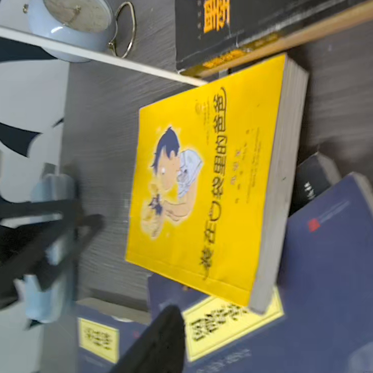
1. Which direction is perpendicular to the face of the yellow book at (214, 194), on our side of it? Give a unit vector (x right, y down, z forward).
x=-0.89, y=-0.18, z=-0.41
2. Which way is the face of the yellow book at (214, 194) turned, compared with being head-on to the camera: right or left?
Left.
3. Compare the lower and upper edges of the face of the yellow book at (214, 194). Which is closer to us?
The lower edge.
